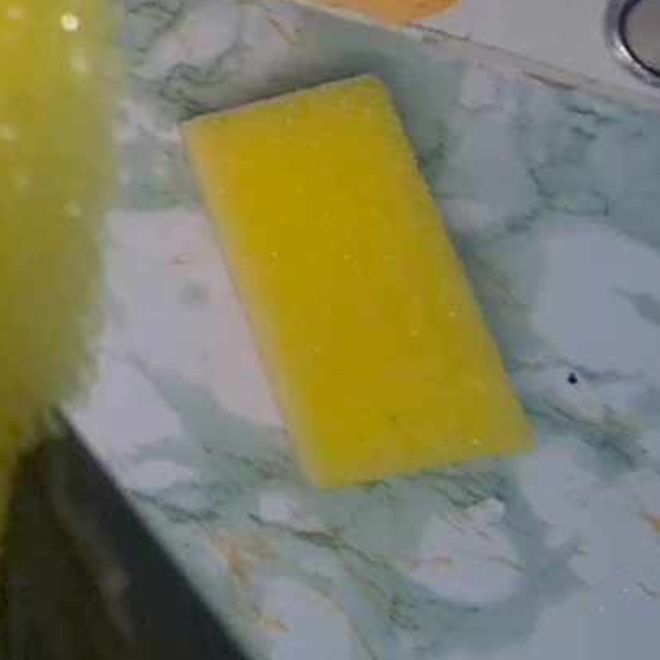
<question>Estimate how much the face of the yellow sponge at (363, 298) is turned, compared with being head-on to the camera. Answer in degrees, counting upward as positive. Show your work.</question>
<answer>Normal (right, down, forward): (0.27, 0.06, -0.96)
Result: -2</answer>
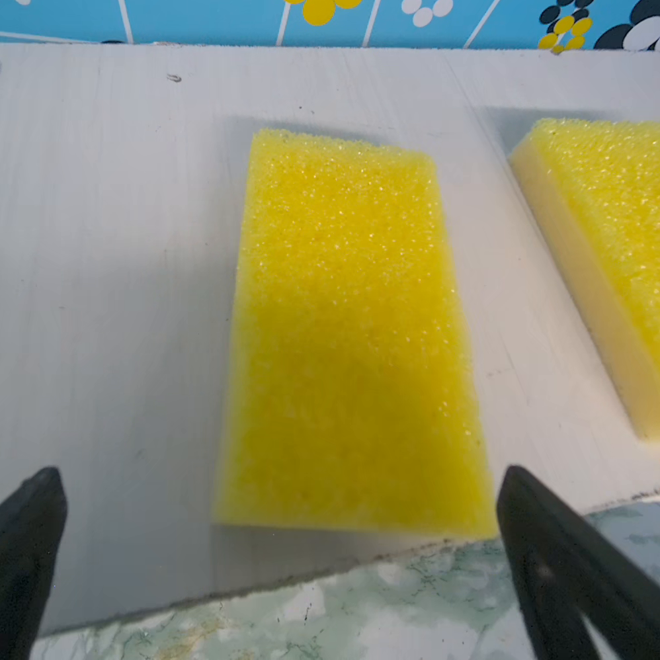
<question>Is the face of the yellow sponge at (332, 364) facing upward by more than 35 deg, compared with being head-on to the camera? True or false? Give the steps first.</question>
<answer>Normal (right, down, forward): (0.27, -0.35, -0.90)
Result: False.</answer>
